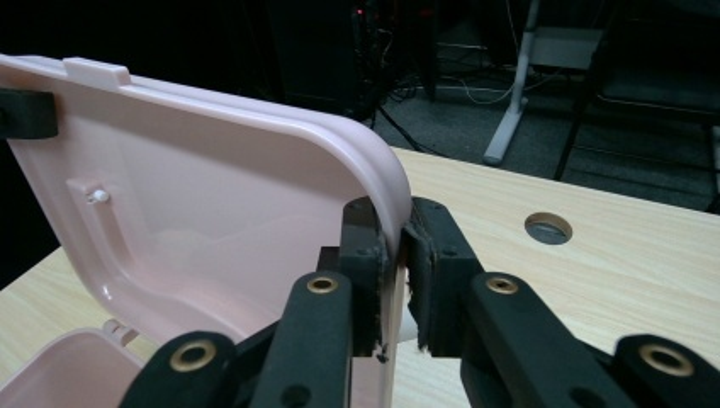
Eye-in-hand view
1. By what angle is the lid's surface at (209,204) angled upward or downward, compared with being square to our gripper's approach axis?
down by 7°
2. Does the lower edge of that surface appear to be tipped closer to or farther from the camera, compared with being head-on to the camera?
farther
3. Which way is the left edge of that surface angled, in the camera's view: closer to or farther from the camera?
farther
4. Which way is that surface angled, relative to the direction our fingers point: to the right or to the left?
left
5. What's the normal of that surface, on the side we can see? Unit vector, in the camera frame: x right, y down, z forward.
(-0.44, 0.36, -0.82)
